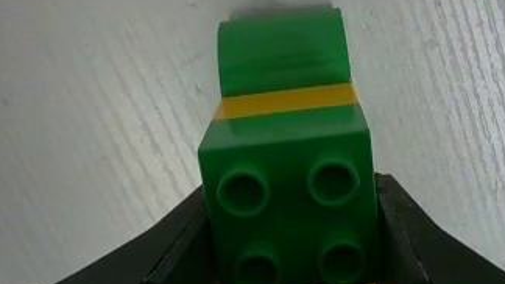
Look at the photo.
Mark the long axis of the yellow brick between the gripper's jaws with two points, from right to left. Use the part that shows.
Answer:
355,92 and 213,110
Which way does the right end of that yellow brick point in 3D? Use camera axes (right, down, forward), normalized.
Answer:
[0.99, -0.13, -0.08]
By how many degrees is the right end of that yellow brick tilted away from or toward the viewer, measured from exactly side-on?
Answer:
toward by 1 deg
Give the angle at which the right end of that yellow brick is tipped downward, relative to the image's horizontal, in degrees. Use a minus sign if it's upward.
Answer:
-7
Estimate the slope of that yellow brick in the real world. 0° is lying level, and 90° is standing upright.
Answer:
3 deg
